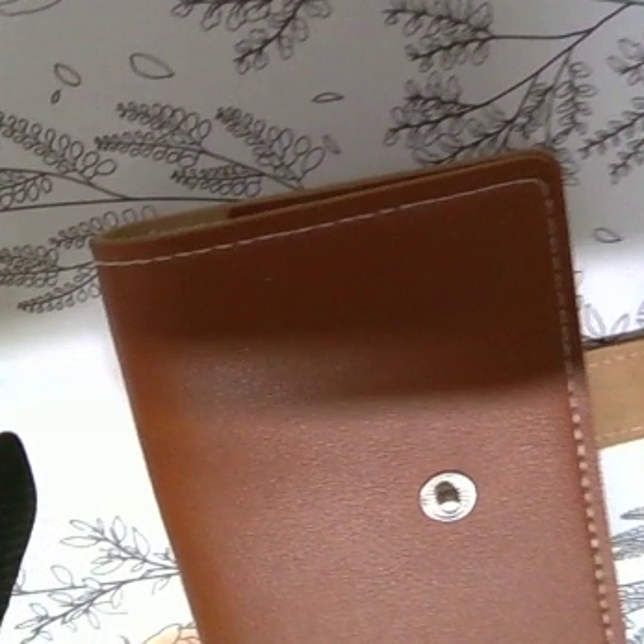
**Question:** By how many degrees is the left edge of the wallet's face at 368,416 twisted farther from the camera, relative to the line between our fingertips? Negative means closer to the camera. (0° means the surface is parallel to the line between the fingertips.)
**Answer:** -6

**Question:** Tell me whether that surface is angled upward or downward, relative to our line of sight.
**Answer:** down

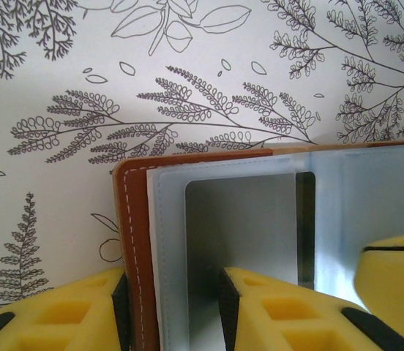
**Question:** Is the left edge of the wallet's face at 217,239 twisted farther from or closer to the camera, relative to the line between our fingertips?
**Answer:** closer

